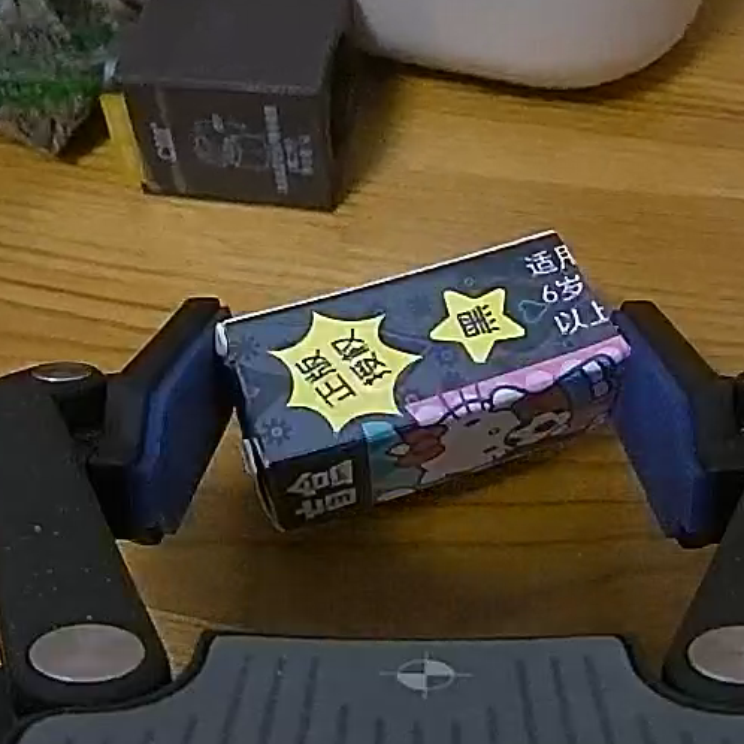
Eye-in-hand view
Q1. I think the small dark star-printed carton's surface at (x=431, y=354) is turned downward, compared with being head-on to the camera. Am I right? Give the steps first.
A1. Normal (right, down, forward): (-0.05, -0.55, -0.83)
Result: nope

